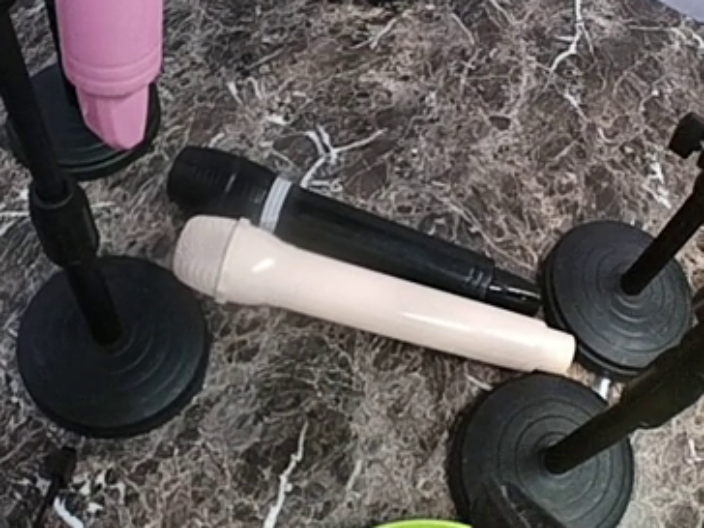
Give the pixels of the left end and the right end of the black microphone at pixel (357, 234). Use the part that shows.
(173, 165) and (540, 303)

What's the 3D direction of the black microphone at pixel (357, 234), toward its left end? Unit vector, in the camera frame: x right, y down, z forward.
[-0.93, -0.36, -0.02]

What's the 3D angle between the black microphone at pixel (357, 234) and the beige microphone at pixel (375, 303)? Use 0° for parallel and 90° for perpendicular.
7 deg

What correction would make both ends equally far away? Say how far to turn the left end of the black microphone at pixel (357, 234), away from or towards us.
Turn it 1 deg away from us

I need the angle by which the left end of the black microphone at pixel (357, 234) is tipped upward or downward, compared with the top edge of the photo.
21 deg upward

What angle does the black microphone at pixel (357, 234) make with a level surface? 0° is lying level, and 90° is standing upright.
4 deg

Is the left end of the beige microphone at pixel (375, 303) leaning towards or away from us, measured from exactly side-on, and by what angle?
11 deg towards us

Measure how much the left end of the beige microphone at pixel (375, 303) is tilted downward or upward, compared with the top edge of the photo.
16 deg upward

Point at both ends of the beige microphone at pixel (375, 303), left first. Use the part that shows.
(177, 245) and (574, 356)

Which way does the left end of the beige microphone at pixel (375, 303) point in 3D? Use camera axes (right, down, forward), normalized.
[-0.95, -0.28, -0.12]

